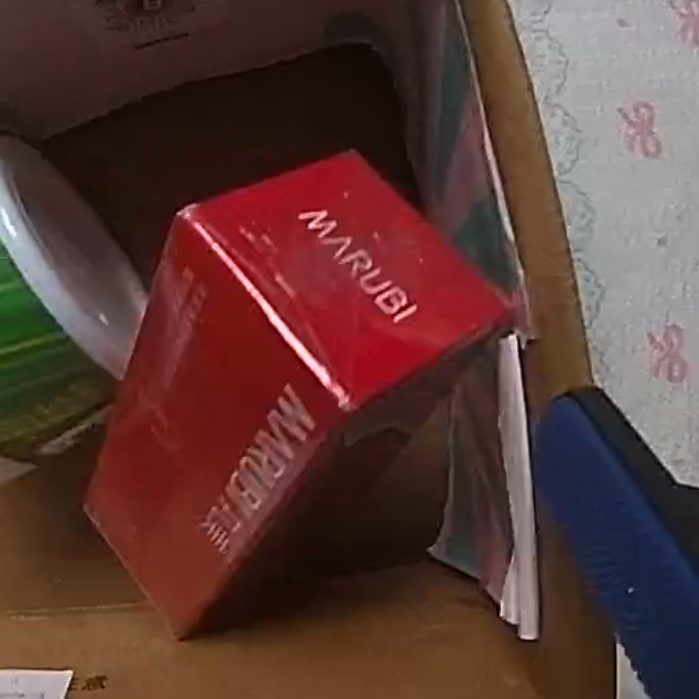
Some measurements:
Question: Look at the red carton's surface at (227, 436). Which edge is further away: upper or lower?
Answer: lower

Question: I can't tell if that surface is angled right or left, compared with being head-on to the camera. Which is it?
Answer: left

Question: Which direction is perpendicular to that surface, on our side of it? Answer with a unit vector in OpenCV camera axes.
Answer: (-0.60, 0.42, -0.68)

